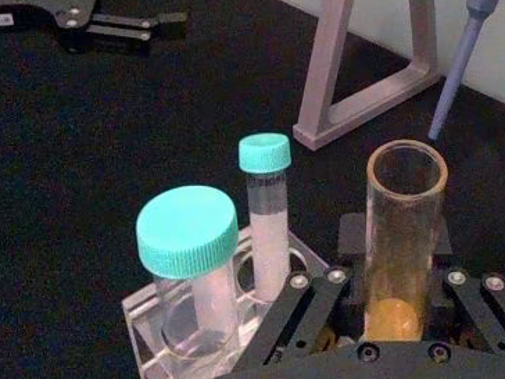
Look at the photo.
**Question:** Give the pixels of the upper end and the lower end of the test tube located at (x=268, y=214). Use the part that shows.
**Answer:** (x=263, y=133) and (x=274, y=301)

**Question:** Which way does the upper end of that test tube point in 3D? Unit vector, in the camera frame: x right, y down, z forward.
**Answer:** (-0.09, -0.92, -0.38)

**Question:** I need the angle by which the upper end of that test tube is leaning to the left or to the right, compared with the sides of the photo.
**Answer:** Left by 4°.

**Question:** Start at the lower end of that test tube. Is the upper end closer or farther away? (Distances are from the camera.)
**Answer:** Closer.

